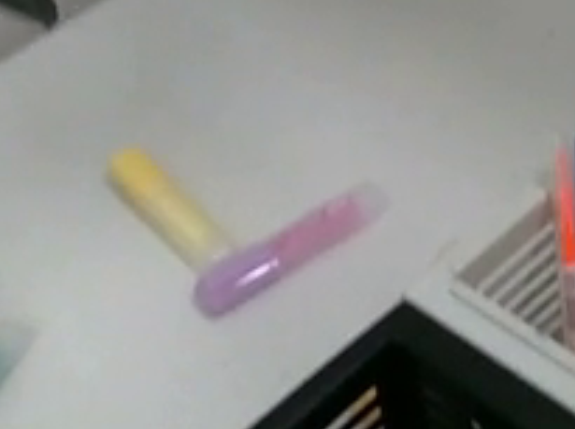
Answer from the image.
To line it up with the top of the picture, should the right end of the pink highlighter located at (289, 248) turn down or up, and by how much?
Turn it 30 degrees down.
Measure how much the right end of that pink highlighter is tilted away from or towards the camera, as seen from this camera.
21 degrees away.
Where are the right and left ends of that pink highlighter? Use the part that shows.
(382, 194) and (195, 302)
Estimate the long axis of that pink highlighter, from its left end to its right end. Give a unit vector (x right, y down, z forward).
x=0.81, y=-0.46, z=0.36
